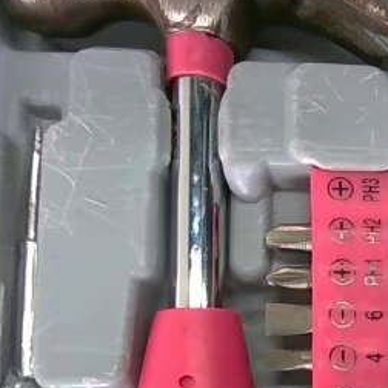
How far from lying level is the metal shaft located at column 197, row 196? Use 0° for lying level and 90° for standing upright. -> 2 degrees
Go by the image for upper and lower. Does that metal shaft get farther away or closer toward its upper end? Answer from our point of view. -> farther away
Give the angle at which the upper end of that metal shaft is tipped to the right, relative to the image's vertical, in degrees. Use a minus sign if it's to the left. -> -1
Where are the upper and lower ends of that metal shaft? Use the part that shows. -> column 196, row 76 and column 199, row 307
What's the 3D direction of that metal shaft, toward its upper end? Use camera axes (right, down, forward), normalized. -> (0.03, -0.93, 0.36)
